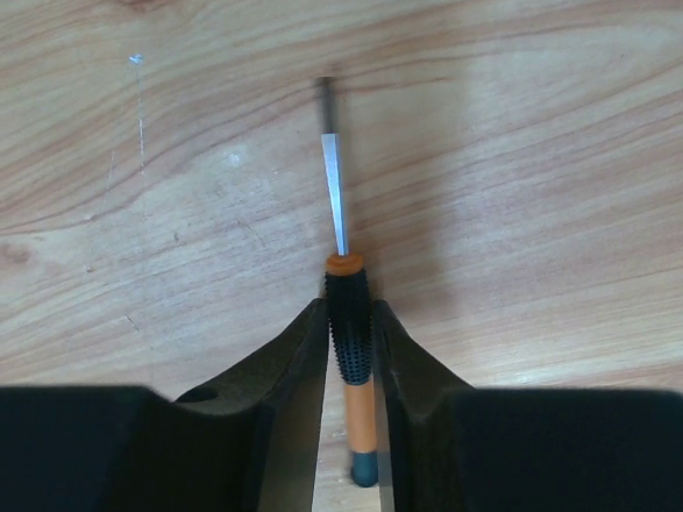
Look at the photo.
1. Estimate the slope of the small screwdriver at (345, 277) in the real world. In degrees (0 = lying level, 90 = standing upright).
8°
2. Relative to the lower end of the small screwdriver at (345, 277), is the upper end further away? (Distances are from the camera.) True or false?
false
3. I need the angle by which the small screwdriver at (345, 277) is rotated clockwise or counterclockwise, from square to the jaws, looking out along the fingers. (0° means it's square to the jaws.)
counterclockwise by 6°
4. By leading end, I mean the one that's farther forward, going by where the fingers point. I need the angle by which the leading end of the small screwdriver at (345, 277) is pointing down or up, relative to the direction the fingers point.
up by 60°
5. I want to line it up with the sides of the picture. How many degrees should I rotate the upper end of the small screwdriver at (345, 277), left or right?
turn it right by 6°
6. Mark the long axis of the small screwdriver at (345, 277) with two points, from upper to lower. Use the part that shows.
(323, 77) and (368, 486)
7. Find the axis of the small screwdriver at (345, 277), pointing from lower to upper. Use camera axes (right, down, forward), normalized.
[-0.10, -0.94, -0.33]
